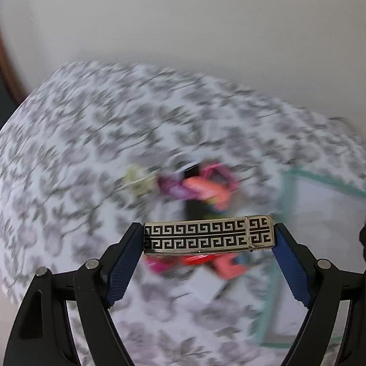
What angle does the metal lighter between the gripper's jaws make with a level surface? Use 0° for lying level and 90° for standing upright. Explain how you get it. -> Ends: left [143, 240]; right [276, 229]
Axis, right to left (right, down, forward): x=-0.98, y=0.09, z=0.18
Up: x=-0.03, y=-0.43, z=-0.90
Result: 10°
